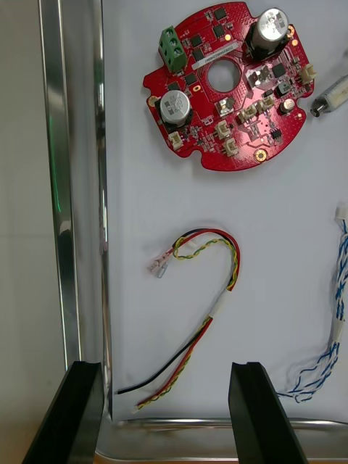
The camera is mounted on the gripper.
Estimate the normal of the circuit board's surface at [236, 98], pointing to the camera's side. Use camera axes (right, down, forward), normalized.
x=-0.01, y=0.11, z=-0.99
